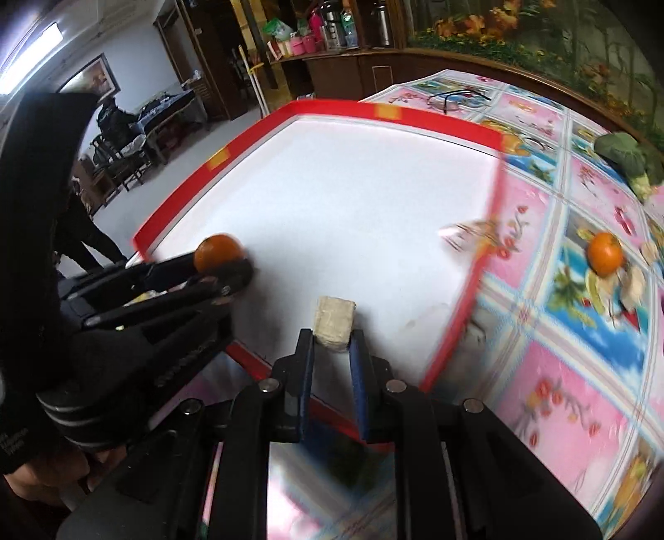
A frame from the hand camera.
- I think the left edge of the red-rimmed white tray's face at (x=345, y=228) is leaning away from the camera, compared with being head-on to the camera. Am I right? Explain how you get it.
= Normal (right, down, forward): [-0.17, -0.54, -0.82]
Result: Yes.
